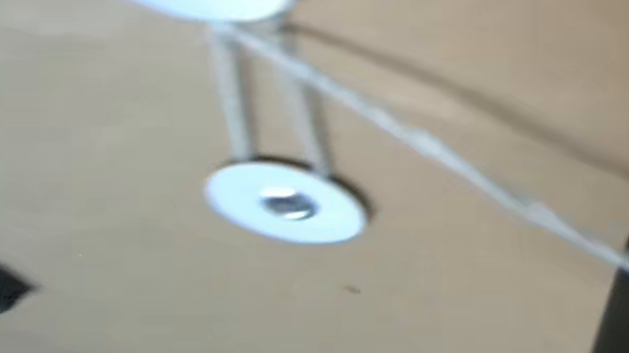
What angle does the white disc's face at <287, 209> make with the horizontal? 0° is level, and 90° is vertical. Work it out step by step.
Normal (right, down, forward): (-0.36, 0.86, -0.36)
Up: (-0.79, 0.09, -0.61)
Result: 54°

